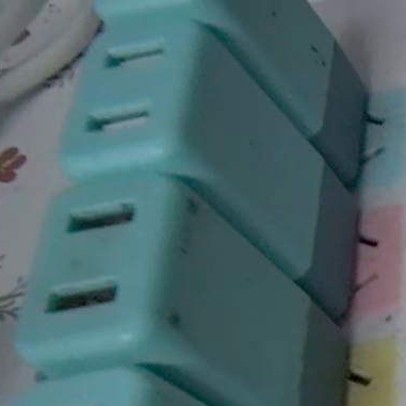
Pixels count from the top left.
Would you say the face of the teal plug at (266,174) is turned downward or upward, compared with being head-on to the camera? up
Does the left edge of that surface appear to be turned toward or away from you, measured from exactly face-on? toward
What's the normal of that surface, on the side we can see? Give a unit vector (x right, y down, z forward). [0.76, -0.33, -0.57]
